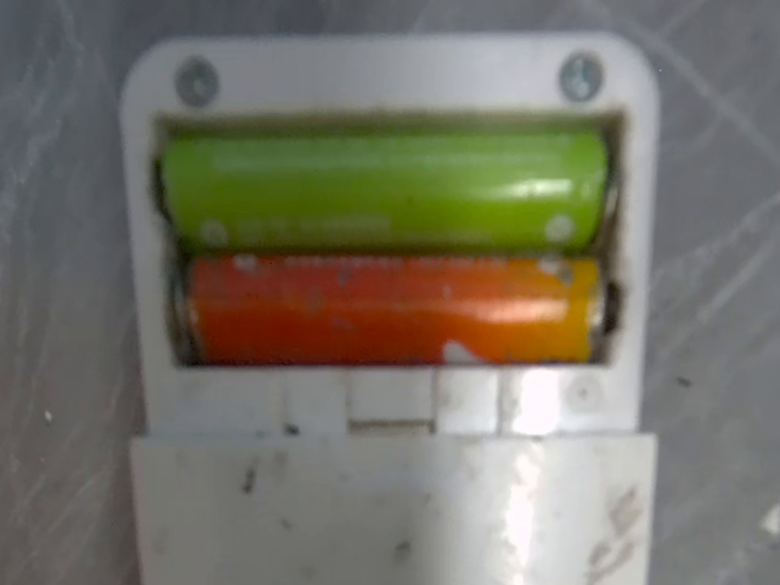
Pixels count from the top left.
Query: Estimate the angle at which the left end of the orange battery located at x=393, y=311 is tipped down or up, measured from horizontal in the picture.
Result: Down by 1 degree
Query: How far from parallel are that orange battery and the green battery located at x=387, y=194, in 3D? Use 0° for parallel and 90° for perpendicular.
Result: 1 degree
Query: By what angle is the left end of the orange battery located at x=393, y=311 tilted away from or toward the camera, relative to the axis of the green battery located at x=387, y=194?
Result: Toward by 1 degree
